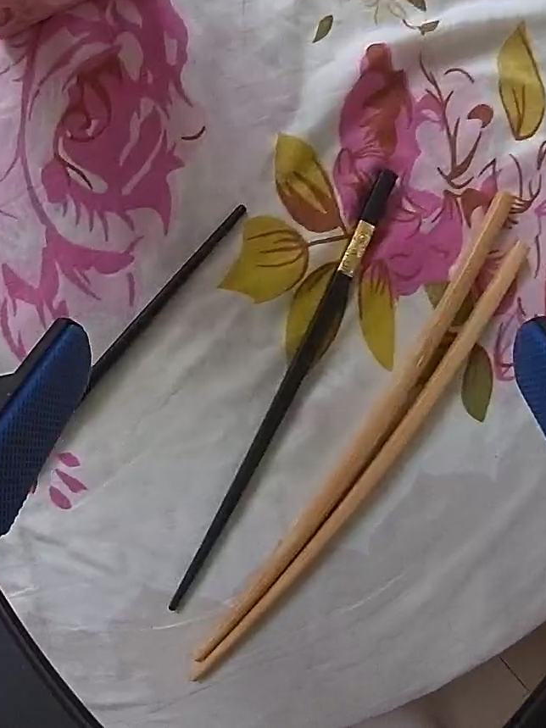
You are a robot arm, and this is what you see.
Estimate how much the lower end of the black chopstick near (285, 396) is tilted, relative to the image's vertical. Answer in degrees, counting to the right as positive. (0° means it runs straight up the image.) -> -27
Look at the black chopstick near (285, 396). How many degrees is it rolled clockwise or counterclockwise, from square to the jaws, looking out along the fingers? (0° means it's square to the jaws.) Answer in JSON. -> {"direction": "CW", "degrees": 28}
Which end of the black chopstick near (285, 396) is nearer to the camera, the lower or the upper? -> upper
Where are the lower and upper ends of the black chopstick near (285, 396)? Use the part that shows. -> (169, 609) and (391, 172)
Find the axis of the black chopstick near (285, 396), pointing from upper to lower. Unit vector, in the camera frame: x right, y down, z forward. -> (-0.43, 0.89, 0.16)
